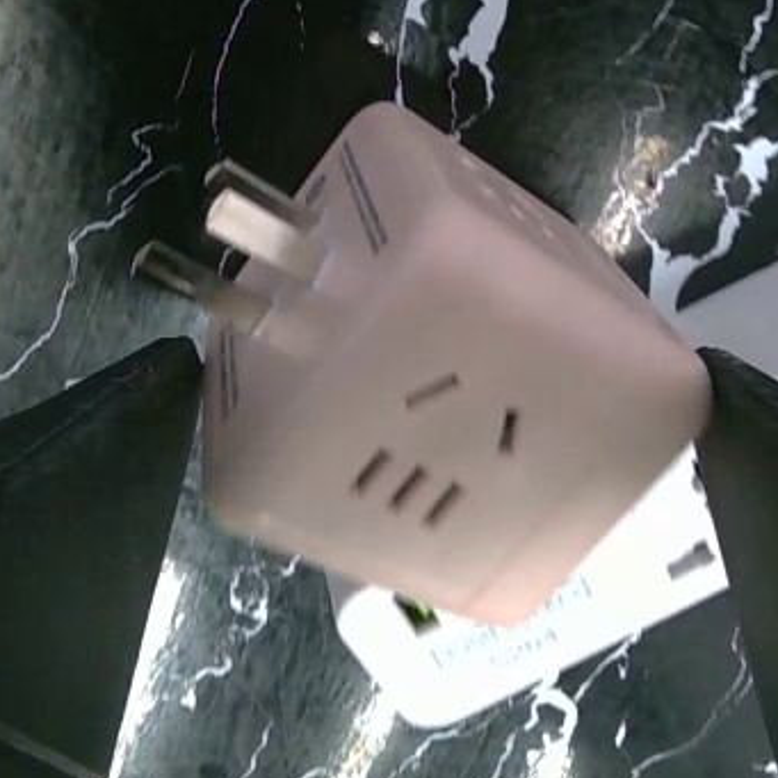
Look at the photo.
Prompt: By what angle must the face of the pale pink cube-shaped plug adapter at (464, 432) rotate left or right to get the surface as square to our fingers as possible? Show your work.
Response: Normal (right, down, forward): (0.16, 0.55, -0.82)
Fingers: (0.05, -0.85, 0.52)
Result: Turn it 14° left.

